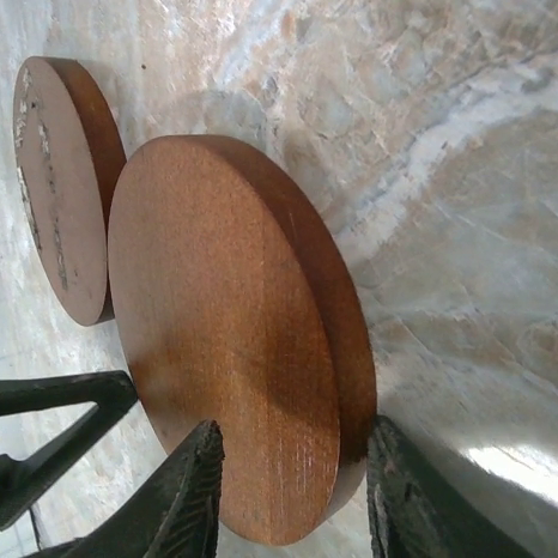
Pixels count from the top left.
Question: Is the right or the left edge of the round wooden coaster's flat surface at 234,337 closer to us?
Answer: the right edge

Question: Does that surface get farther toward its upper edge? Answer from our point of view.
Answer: no

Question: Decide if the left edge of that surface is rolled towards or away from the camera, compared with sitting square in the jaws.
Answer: away from the camera

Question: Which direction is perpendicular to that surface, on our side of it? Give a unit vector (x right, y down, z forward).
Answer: x=-0.74, y=0.23, z=-0.63

